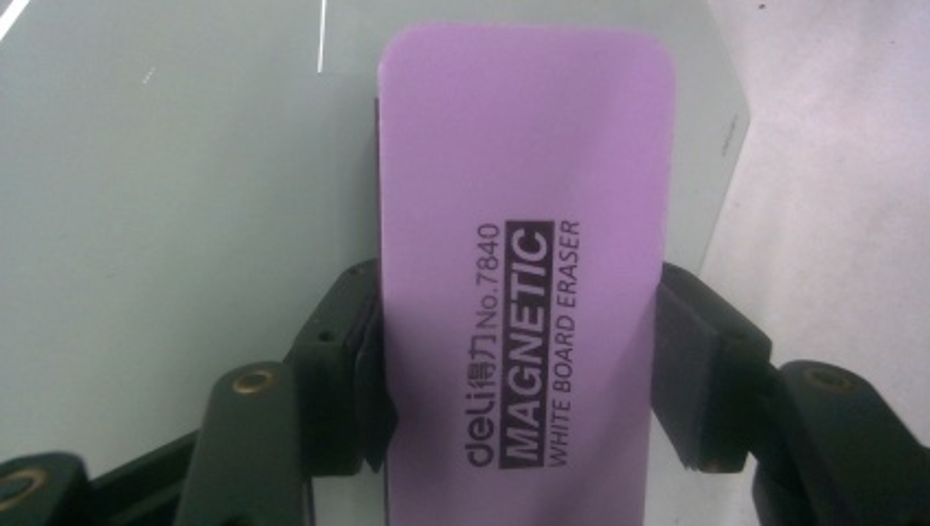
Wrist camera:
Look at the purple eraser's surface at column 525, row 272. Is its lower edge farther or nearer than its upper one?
farther

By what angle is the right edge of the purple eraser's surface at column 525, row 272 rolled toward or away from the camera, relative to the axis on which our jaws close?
4° away from the camera

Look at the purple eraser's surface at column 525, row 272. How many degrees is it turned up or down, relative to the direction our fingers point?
10° up

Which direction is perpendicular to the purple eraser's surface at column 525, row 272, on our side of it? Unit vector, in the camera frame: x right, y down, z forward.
x=0.07, y=0.12, z=-0.99

